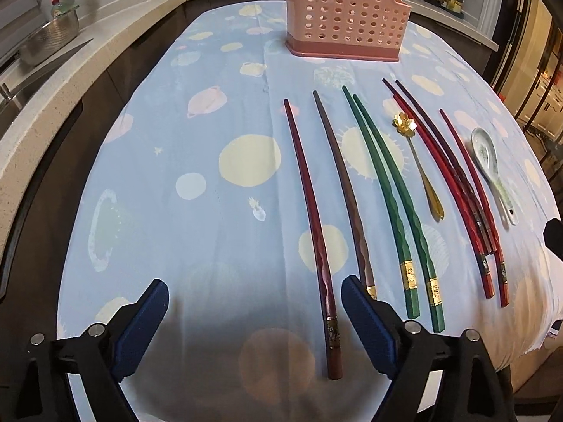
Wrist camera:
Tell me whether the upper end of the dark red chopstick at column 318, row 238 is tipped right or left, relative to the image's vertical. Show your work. Ends: upper column 285, row 99; lower column 335, row 379
Result: Left.
